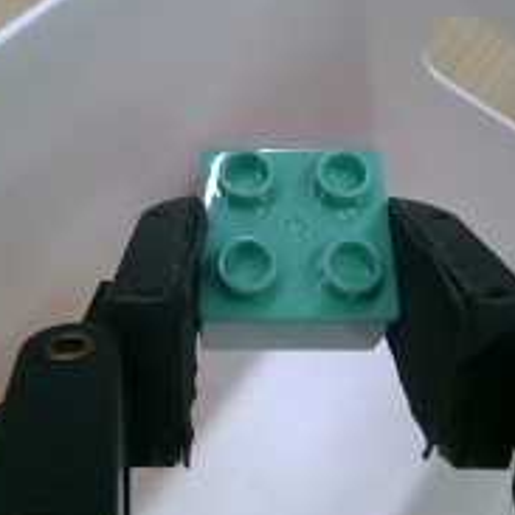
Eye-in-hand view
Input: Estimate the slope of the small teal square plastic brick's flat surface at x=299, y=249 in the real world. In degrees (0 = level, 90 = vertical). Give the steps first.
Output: Normal (right, down, forward): x=-0.01, y=-0.31, z=-0.95
Up: x=0.13, y=-0.42, z=-0.90
Result: 10°
